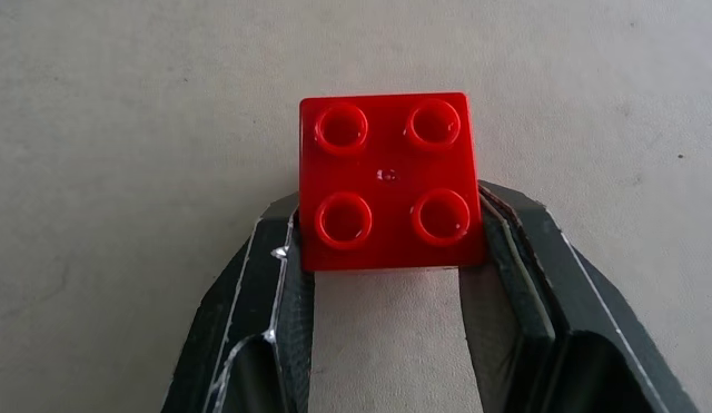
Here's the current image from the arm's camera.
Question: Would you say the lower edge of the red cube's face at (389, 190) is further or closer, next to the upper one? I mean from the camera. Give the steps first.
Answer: Normal (right, down, forward): x=-0.06, y=-0.13, z=-0.99
Result: closer

